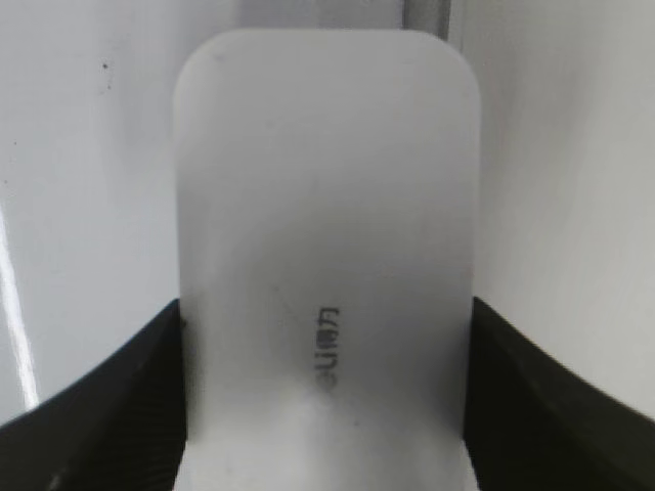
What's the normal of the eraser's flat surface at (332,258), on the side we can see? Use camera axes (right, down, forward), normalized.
x=0.00, y=0.14, z=-0.99

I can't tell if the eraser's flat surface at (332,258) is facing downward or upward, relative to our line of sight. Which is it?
down

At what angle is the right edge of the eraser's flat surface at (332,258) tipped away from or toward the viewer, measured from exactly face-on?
0 degrees

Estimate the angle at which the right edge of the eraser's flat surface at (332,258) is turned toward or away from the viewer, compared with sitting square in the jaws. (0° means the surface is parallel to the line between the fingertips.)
toward by 2 degrees

